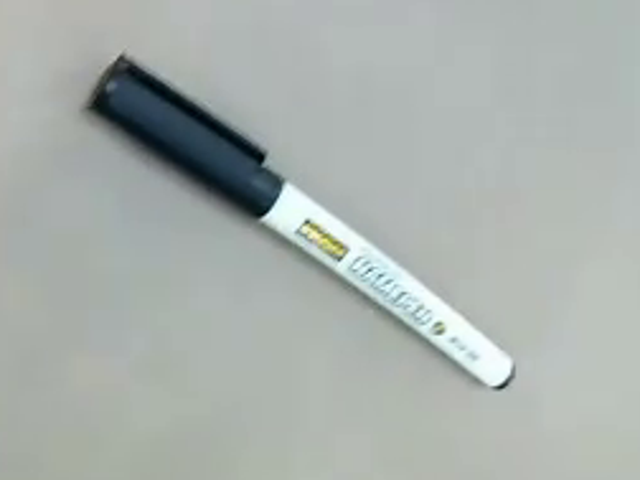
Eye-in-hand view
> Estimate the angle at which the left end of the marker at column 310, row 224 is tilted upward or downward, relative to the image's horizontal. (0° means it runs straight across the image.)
Upward by 36°
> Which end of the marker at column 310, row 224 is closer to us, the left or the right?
The left end
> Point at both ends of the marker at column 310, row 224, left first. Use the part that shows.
column 99, row 81 and column 510, row 381
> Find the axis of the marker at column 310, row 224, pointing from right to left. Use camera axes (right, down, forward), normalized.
[-0.75, -0.53, -0.39]
